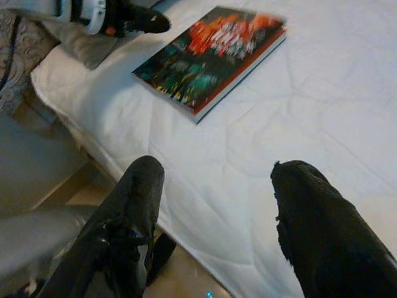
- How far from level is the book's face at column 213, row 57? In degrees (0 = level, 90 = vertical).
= 3°
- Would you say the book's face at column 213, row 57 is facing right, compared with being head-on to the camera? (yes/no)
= no
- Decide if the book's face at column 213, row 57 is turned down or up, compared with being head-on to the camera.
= up
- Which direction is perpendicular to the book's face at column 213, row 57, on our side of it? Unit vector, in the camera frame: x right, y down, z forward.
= x=-0.24, y=-0.51, z=-0.83
